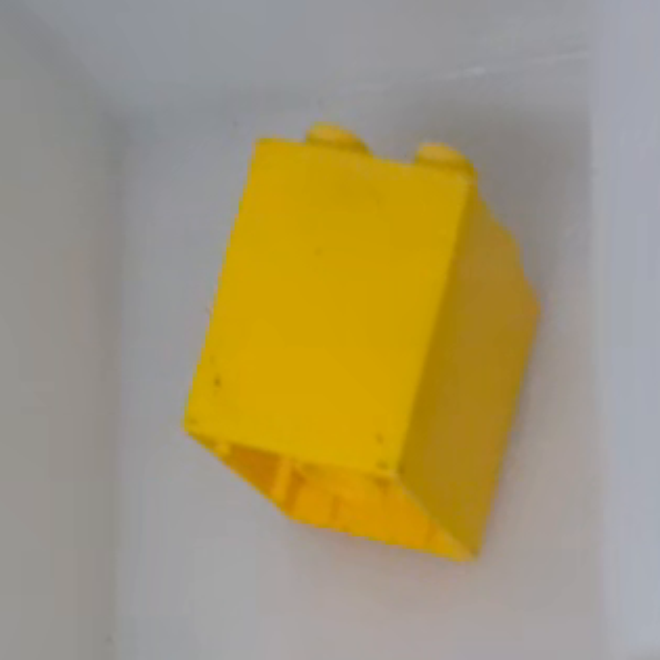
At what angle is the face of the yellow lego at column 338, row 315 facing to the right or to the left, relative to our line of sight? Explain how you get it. Normal (right, down, forward): [-0.39, -0.43, -0.82]
Result: 25 degrees to the left
